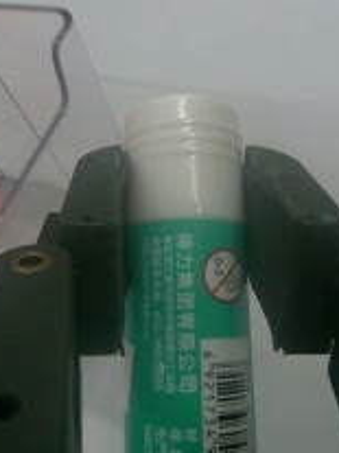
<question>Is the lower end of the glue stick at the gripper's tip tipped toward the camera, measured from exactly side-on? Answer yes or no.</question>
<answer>Yes</answer>
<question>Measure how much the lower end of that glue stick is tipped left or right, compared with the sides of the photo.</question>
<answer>Right by 2°</answer>
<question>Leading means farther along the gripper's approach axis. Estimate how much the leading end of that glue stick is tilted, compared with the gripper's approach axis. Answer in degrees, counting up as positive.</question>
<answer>55</answer>
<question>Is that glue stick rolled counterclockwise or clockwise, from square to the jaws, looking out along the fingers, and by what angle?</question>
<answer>Counterclockwise by 1°</answer>
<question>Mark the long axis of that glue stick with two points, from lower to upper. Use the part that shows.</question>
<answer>x=194, y=452 and x=181, y=95</answer>
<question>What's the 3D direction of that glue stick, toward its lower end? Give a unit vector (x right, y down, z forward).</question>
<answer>(0.02, 0.97, -0.23)</answer>
